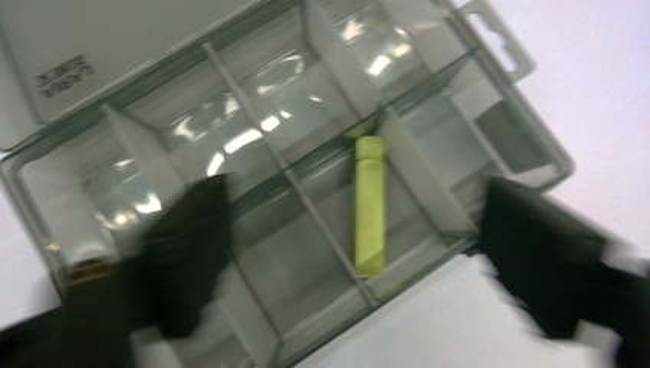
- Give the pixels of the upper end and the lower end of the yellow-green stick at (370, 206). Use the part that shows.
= (370, 135) and (369, 278)
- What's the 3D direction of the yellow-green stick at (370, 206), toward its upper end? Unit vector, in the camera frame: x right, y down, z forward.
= [0.02, -0.99, 0.12]
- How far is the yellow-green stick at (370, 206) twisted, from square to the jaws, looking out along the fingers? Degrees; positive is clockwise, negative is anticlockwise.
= 1
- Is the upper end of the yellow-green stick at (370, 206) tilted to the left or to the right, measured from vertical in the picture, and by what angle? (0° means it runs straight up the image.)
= 0 deg.
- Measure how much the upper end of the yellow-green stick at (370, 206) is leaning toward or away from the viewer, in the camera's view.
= 3 deg away.
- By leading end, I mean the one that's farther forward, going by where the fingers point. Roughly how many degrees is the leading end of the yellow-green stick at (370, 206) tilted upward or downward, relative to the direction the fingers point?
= 66 deg up.
